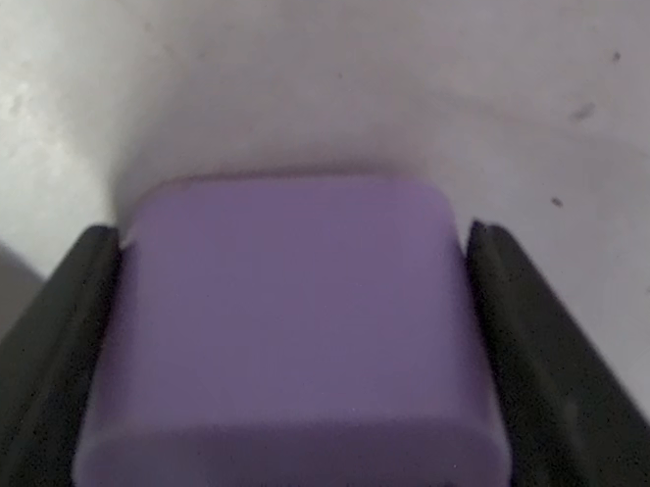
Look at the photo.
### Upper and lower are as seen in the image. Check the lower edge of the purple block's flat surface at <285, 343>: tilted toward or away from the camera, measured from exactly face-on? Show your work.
Normal (right, down, forward): [0.06, -0.51, -0.86]
Result: Toward

